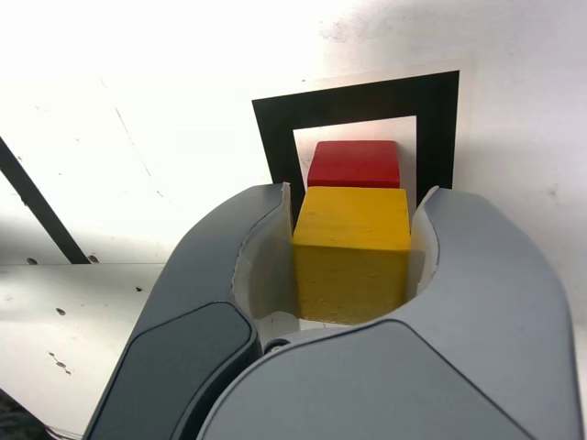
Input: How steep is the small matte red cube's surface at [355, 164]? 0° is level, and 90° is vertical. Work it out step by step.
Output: Normal (right, down, forward): [-0.11, -0.81, -0.58]
Up: [-0.18, 0.59, -0.79]
Result: 90 degrees
